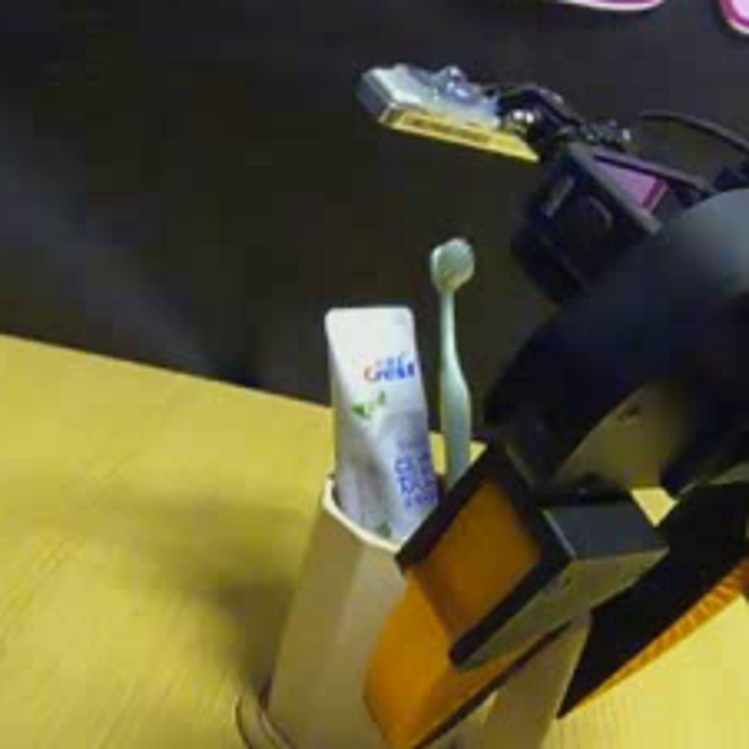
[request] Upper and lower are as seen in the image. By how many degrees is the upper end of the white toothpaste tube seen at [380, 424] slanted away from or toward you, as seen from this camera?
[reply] Away by 12°
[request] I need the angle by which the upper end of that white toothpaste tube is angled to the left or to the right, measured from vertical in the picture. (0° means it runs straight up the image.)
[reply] Left by 4°
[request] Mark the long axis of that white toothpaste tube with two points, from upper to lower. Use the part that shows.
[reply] [370, 307] and [388, 542]
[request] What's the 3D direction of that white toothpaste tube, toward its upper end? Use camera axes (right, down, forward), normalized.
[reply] x=-0.07, y=-0.97, z=0.25
